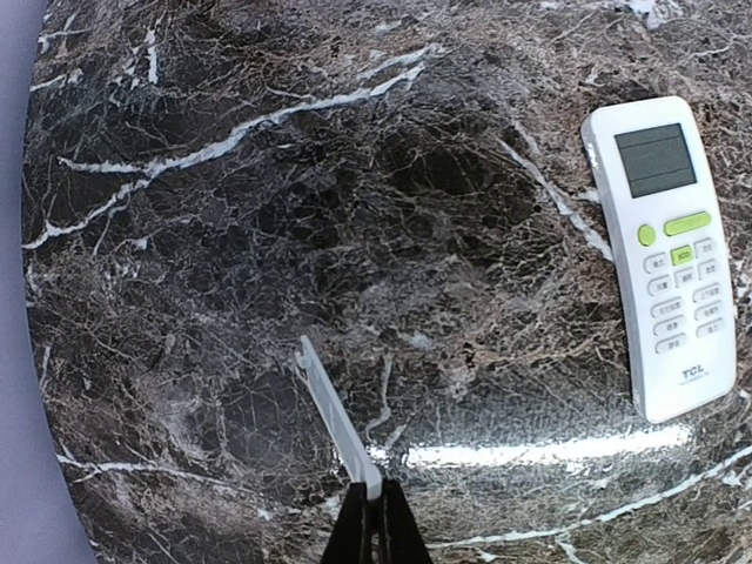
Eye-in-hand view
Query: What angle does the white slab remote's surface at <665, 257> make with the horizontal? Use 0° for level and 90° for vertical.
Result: 1°.
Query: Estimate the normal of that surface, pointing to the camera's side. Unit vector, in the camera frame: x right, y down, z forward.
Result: (-0.14, 0.09, -0.99)
